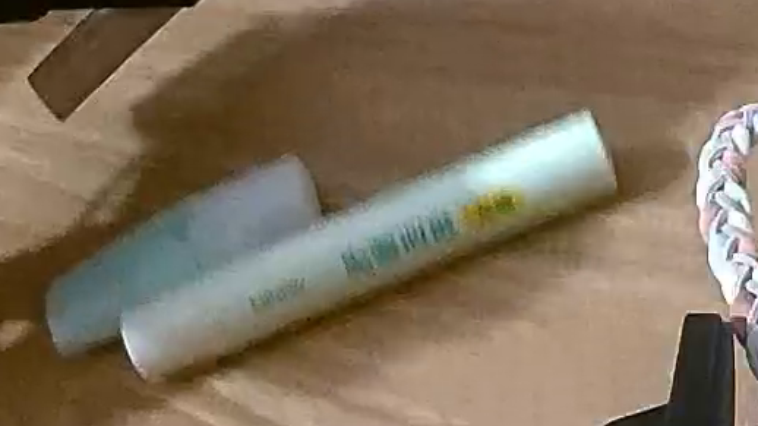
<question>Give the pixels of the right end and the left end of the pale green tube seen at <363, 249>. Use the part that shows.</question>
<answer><604, 144> and <128, 355></answer>
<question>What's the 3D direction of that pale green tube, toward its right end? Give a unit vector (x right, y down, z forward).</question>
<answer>x=0.90, y=-0.39, z=-0.17</answer>
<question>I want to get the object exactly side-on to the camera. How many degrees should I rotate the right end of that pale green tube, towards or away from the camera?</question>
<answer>turn it 13 degrees away from the camera</answer>
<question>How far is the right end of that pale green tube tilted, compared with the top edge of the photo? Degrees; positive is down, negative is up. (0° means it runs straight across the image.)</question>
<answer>-24</answer>
